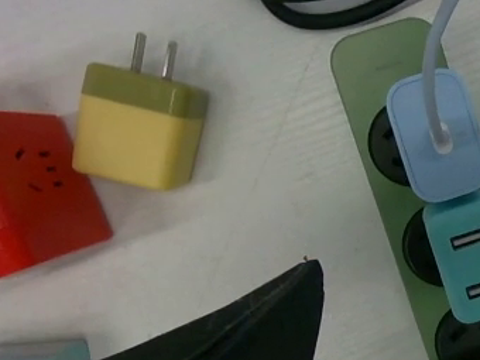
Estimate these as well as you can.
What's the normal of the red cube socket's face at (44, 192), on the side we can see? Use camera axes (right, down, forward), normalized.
(0.89, -0.34, -0.29)
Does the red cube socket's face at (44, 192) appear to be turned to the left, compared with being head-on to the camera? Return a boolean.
false
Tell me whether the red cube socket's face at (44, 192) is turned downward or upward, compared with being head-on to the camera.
up
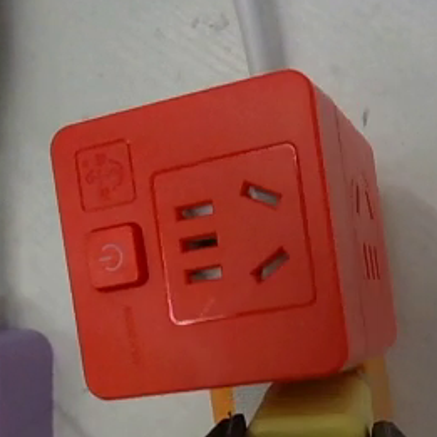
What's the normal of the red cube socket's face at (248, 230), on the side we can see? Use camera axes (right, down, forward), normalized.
(-0.34, -0.14, -0.93)
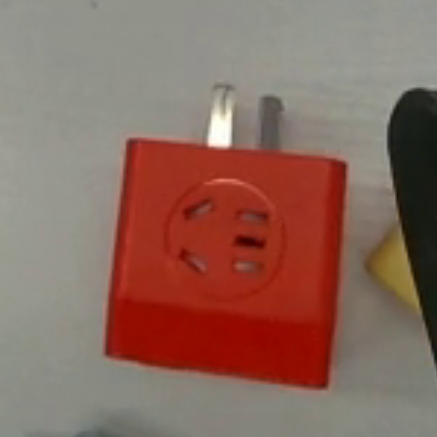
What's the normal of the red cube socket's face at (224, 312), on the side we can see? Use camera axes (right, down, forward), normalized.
(-0.12, -0.05, -0.99)
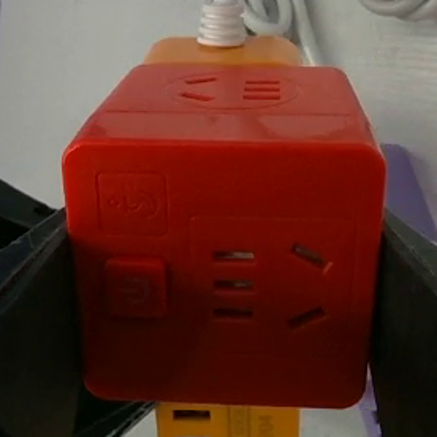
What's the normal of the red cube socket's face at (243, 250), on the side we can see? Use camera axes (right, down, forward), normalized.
(-0.10, 0.42, -0.90)
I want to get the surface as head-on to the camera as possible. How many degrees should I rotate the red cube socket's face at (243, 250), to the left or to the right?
turn it 4 deg right
